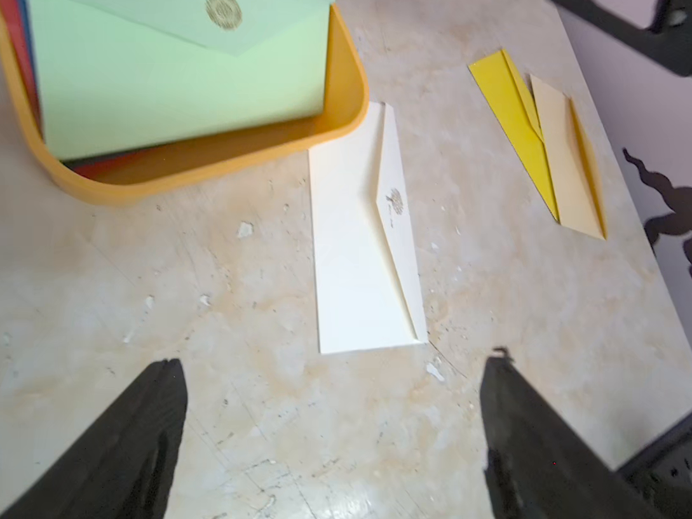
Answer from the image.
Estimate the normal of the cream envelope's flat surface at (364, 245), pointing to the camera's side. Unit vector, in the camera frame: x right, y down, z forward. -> (0.55, -0.16, -0.82)
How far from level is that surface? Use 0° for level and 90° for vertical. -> 0 degrees
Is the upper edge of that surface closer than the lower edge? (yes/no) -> no
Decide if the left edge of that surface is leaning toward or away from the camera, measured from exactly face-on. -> toward
